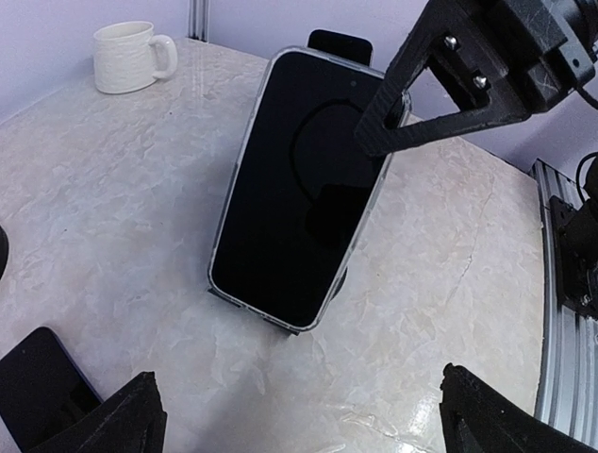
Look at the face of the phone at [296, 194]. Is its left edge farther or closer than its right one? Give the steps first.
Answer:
Normal (right, down, forward): x=-0.28, y=0.27, z=-0.92
Result: Farther
